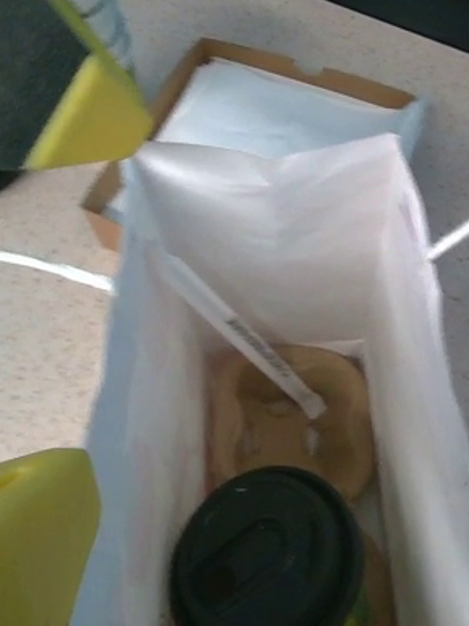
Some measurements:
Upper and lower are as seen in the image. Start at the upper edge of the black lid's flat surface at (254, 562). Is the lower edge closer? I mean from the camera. yep
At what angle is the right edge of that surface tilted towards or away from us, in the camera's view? 16° towards
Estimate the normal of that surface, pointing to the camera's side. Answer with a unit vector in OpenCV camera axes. [-0.27, -0.66, -0.70]
